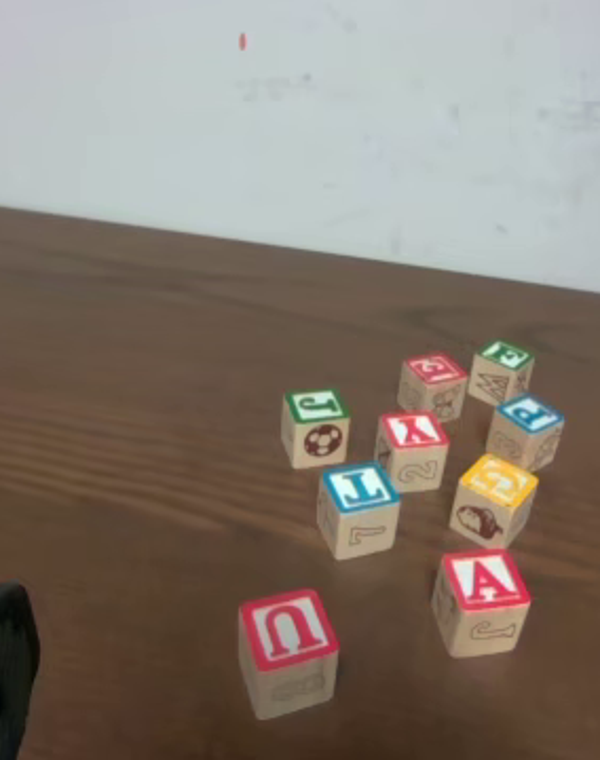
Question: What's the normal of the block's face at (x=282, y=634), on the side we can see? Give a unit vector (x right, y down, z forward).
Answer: x=0.04, y=-0.82, z=-0.56

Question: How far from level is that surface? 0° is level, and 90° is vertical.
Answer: 1 degree

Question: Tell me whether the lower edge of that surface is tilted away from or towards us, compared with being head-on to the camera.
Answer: Towards us

